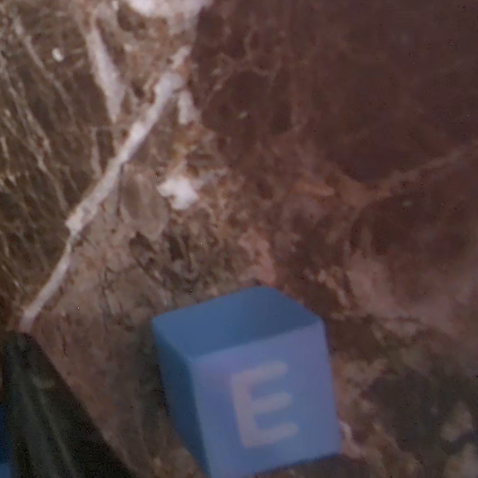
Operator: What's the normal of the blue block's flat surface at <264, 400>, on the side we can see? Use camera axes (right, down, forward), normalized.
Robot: (0.58, 0.35, -0.73)
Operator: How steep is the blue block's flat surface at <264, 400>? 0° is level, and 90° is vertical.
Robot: 1 degree
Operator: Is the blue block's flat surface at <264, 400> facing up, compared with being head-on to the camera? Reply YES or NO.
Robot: NO
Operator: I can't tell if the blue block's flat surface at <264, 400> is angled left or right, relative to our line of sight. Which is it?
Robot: right
